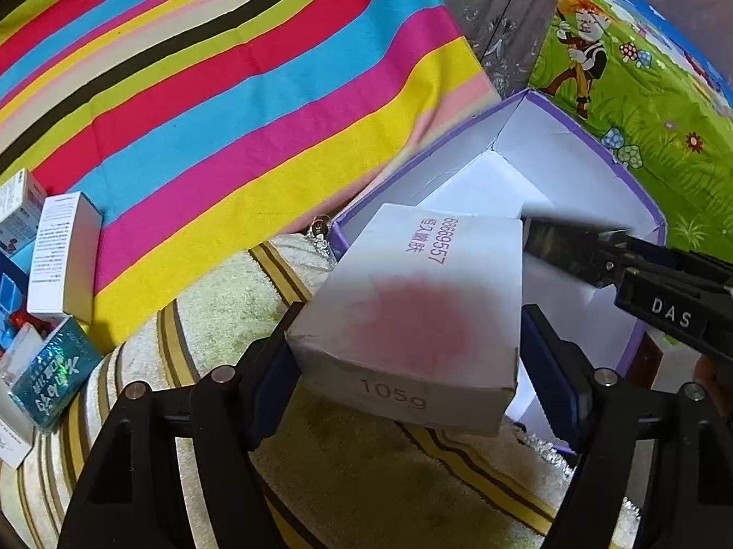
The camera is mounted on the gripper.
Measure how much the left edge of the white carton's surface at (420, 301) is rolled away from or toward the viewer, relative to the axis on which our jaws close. 3° away
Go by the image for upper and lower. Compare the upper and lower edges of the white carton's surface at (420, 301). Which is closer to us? lower
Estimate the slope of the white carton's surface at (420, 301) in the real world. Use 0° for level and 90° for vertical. 32°
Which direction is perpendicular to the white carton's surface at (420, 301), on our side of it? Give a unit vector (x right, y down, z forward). [-0.12, -0.74, -0.66]
